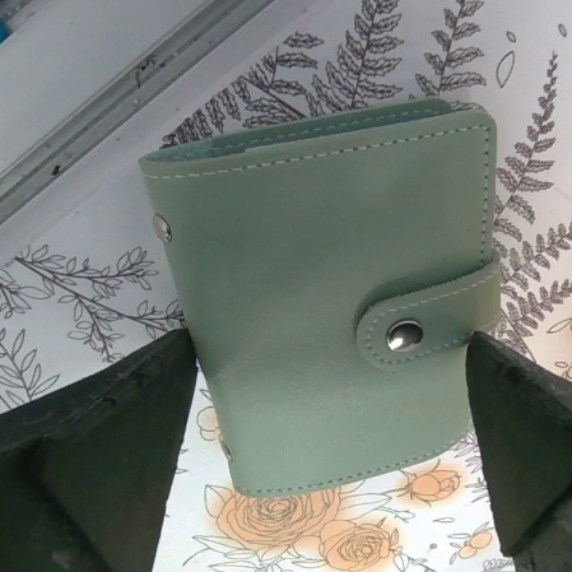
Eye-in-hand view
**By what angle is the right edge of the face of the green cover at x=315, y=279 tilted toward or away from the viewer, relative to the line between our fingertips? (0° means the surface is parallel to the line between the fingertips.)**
12° away

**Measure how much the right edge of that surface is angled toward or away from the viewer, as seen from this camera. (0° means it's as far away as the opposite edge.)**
11° away

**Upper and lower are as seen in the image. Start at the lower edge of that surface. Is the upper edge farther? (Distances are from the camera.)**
No

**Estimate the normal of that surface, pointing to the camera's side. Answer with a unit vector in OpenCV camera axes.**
(0.13, 0.45, -0.88)

